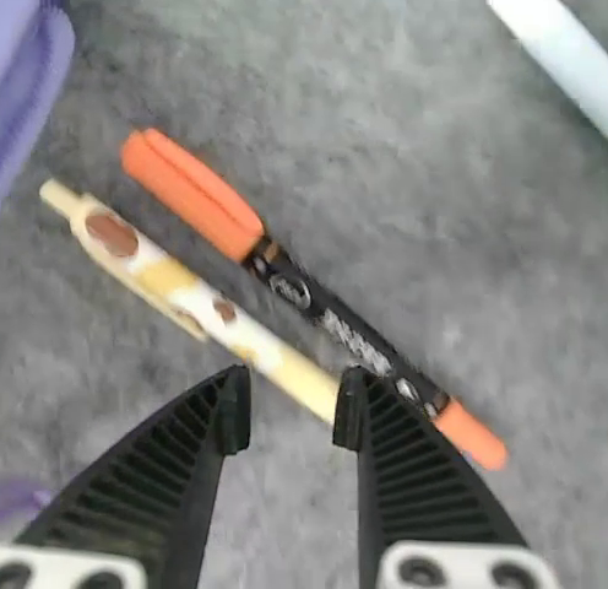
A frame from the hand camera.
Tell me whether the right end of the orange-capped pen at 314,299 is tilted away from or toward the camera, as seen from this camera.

Away.

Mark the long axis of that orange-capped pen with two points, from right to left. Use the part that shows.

503,466 and 129,136

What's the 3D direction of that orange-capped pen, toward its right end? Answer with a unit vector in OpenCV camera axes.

(0.73, 0.64, 0.22)

